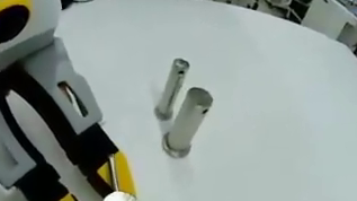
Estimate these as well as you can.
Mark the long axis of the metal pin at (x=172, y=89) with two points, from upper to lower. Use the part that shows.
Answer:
(x=183, y=59) and (x=160, y=119)
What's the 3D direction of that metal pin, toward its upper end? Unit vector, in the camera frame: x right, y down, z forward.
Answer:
(0.30, -0.67, -0.68)
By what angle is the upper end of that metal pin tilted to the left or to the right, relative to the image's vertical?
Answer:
to the right by 21 deg
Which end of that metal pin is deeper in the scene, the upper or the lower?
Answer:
the lower end
